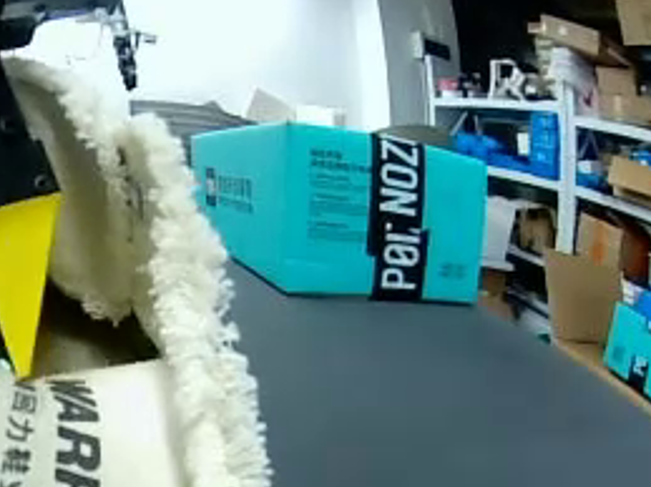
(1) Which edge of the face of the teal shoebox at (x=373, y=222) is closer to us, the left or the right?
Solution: Left
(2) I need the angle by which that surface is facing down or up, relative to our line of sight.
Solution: Down by 11°
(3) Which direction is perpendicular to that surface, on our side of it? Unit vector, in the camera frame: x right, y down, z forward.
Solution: (0.44, 0.19, -0.88)
